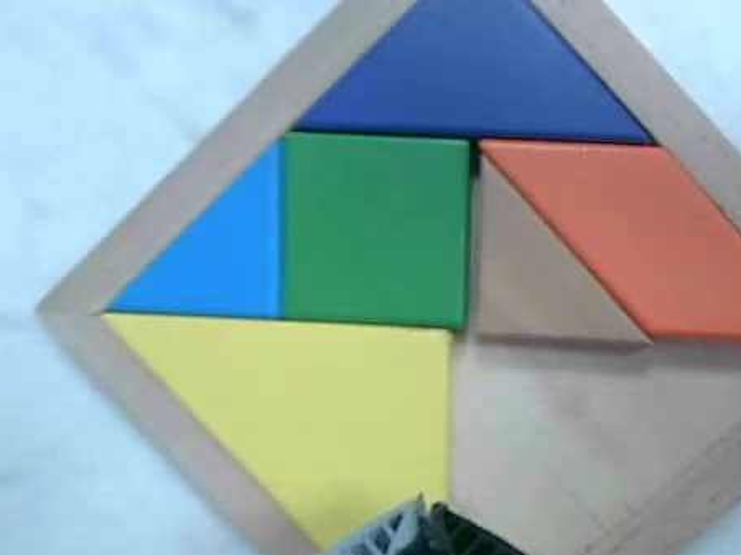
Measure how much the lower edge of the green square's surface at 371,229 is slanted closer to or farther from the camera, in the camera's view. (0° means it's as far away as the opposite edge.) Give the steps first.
Normal (right, down, forward): [-0.18, -0.07, -0.98]
Result: closer by 7 deg

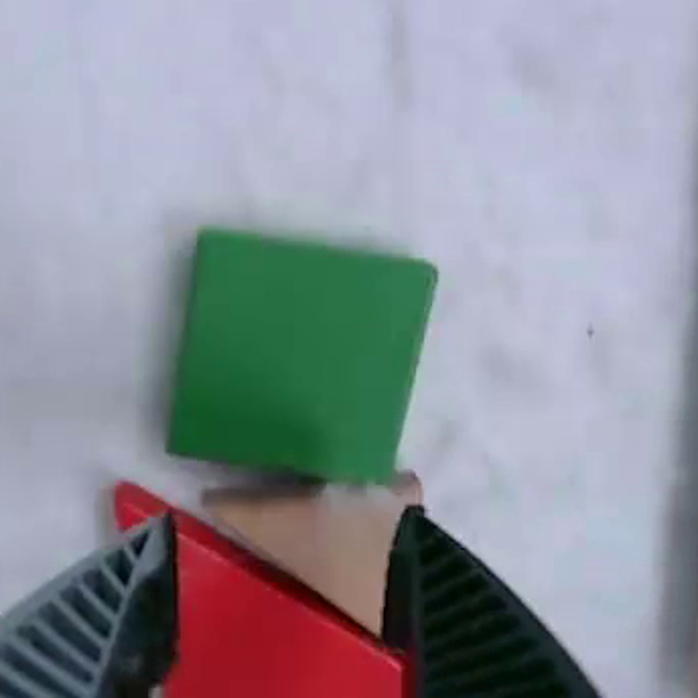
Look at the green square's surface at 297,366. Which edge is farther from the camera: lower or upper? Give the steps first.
Normal (right, down, forward): [0.11, 0.23, -0.97]
Result: lower

